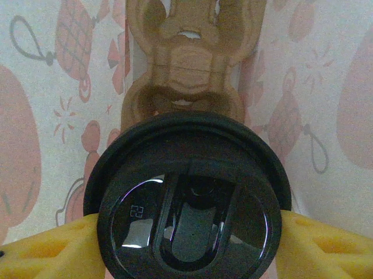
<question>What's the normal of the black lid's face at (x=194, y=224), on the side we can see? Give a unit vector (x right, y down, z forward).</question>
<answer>x=0.03, y=0.26, z=-0.96</answer>
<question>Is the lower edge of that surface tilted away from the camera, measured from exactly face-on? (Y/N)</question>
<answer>Y</answer>
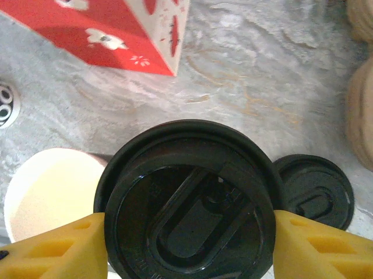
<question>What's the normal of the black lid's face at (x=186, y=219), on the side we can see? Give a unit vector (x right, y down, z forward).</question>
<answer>x=-0.05, y=0.17, z=-0.98</answer>
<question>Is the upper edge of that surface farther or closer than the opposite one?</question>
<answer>Closer.</answer>
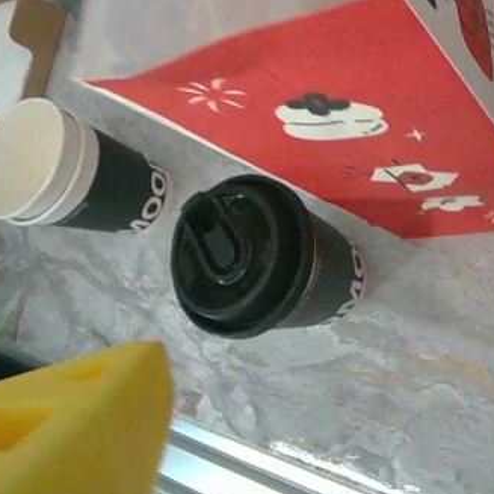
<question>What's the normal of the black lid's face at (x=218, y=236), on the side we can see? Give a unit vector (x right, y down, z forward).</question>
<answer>x=-0.52, y=-0.12, z=-0.84</answer>
